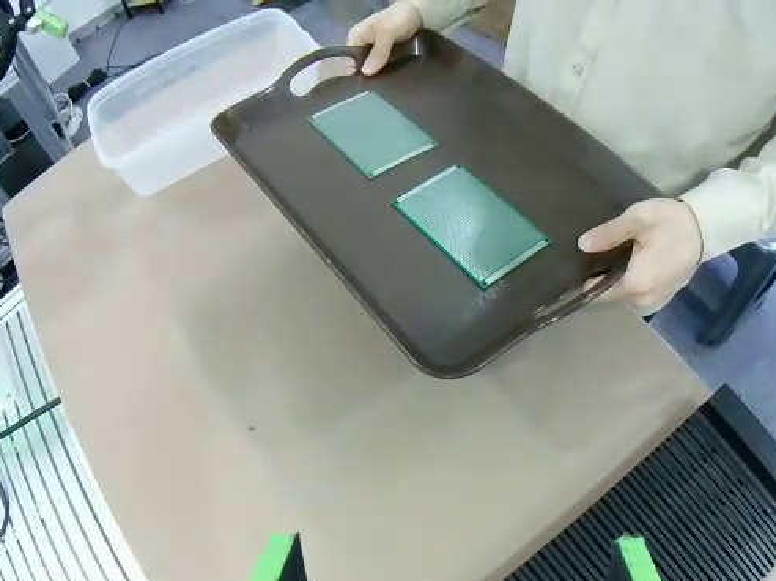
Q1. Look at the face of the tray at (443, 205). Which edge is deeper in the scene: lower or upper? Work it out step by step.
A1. Normal (right, down, forward): (-0.06, -0.55, -0.84)
Result: The upper edge.

